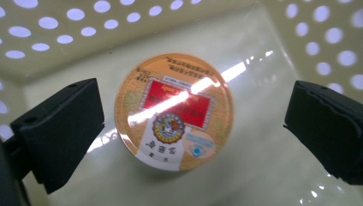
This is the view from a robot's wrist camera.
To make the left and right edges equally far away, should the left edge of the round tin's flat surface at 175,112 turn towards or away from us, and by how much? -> turn it away from us by 1°
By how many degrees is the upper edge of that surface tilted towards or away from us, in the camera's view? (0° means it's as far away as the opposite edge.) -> away by 8°
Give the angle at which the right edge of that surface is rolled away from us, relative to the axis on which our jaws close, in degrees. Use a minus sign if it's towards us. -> 3
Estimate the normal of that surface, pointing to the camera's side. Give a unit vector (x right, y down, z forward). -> (0.04, -0.19, -0.98)
